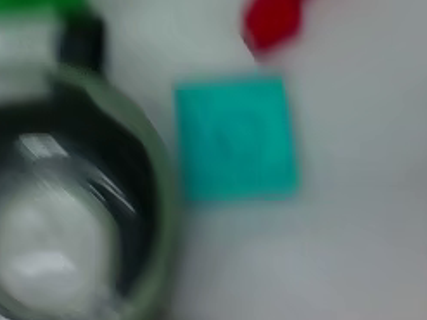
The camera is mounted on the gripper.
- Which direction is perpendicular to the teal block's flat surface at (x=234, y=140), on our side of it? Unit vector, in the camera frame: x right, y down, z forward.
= (0.00, -0.20, -0.98)
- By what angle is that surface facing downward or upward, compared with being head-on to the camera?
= upward by 12 deg
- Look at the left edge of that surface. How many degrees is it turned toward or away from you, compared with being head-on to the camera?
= toward me by 1 deg
